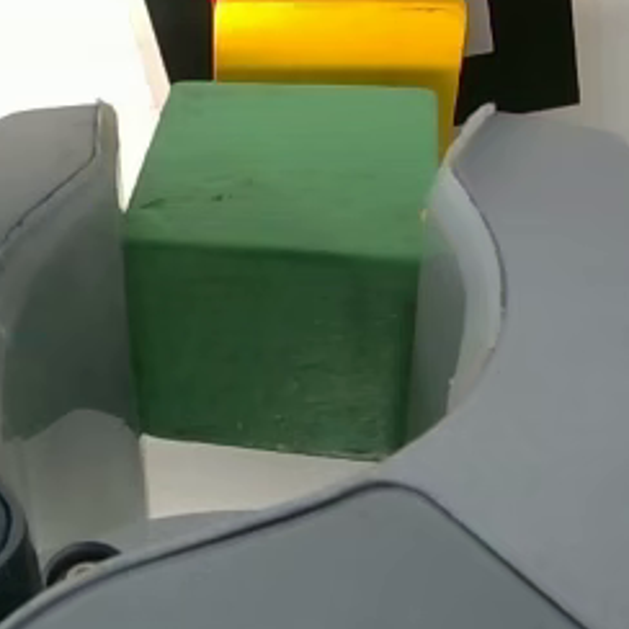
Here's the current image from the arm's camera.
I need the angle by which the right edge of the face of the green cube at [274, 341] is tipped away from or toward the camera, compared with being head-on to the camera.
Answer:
6° toward the camera.
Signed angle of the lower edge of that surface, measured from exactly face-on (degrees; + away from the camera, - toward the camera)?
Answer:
32
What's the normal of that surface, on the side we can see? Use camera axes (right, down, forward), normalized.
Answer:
[-0.05, 0.51, -0.86]
